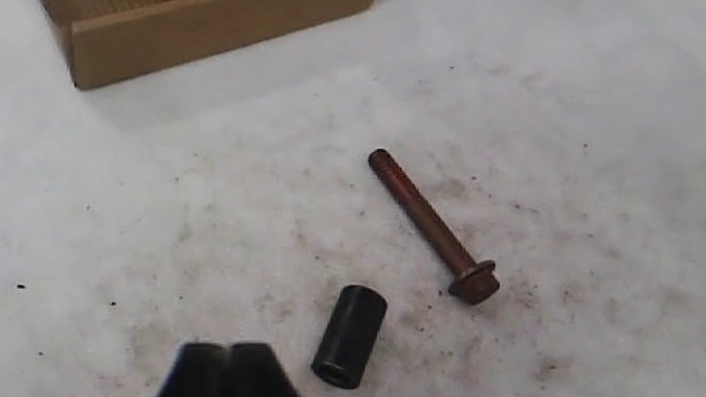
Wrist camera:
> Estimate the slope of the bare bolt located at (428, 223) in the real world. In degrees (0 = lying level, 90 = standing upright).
6 degrees.
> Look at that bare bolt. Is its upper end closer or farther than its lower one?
Farther.
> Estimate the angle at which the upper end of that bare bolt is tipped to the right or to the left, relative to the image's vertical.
Left by 38 degrees.
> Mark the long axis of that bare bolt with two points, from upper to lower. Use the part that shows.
(373, 151) and (487, 299)
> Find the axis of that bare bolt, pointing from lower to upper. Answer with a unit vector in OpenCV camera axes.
x=-0.52, y=-0.74, z=0.43
